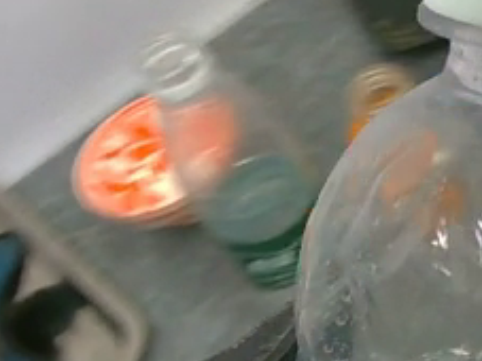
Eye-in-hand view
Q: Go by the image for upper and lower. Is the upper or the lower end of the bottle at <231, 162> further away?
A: the lower end
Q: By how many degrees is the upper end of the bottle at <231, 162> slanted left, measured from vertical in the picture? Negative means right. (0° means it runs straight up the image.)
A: 27
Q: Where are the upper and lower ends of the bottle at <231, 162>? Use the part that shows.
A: <165, 34> and <294, 283>
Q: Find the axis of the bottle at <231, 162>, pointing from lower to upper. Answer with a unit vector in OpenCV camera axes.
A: [-0.36, -0.73, -0.59]
